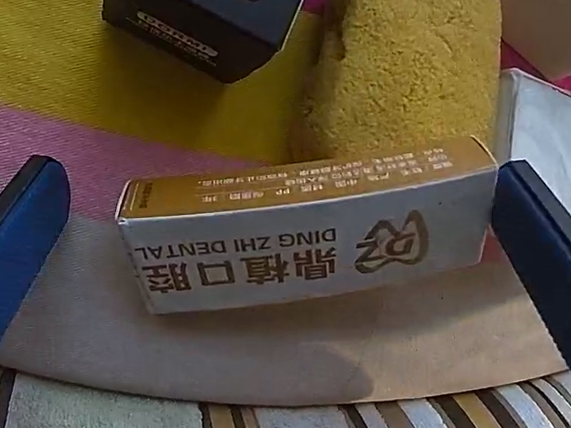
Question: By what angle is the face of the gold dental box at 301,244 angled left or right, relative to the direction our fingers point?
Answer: Right by 4°.

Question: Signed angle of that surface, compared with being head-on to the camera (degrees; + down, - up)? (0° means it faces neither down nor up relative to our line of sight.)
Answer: 42

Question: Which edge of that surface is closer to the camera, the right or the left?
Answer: Left.

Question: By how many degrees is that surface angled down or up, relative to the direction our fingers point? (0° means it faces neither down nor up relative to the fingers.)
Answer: Down by 1°.

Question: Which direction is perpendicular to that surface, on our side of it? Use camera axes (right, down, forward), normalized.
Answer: [0.10, 0.62, -0.78]

